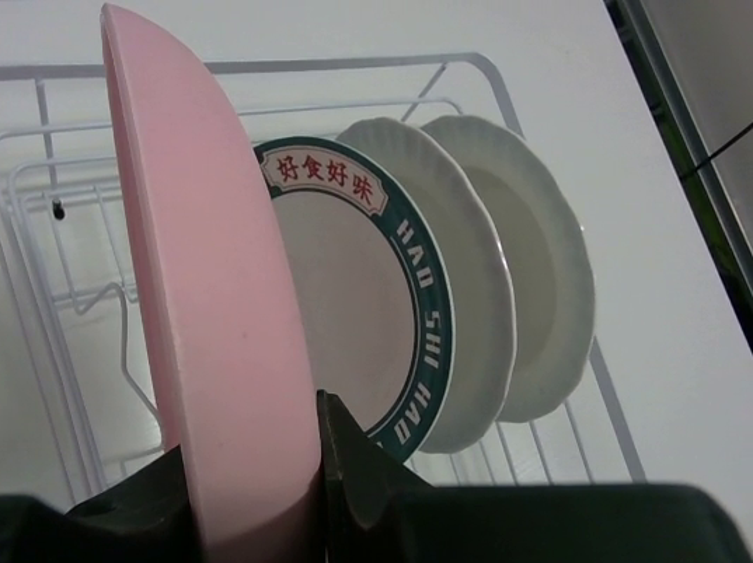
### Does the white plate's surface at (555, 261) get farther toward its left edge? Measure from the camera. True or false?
True

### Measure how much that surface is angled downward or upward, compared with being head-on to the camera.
Down by 18 deg

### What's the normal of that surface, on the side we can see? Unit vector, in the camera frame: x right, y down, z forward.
(-0.81, 0.27, -0.52)

